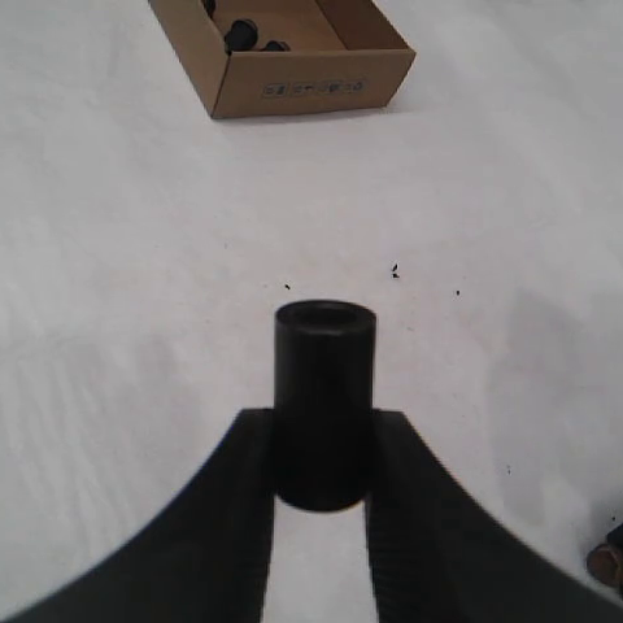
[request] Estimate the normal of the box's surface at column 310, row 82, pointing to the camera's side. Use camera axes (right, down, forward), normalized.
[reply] [0.44, 0.83, -0.34]
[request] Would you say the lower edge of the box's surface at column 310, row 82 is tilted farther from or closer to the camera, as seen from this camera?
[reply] farther
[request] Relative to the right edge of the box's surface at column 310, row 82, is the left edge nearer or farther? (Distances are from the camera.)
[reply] nearer
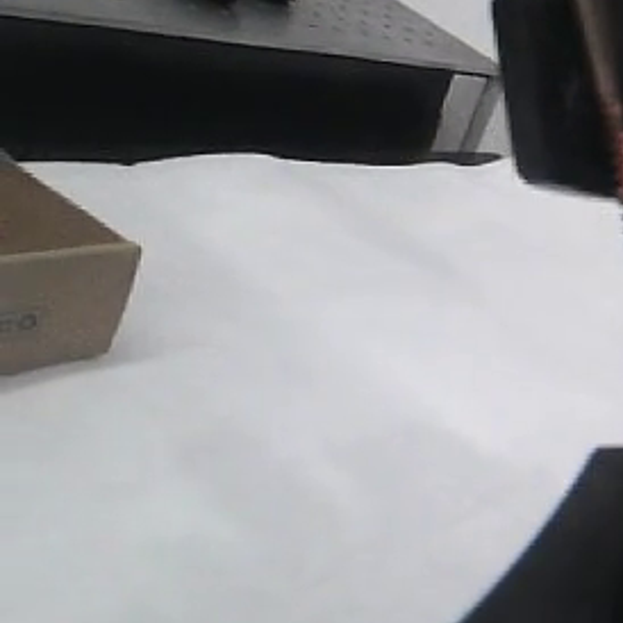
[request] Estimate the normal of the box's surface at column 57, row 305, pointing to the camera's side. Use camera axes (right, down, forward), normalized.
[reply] [0.69, 0.48, -0.55]
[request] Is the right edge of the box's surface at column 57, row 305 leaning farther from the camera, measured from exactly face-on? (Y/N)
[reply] Y
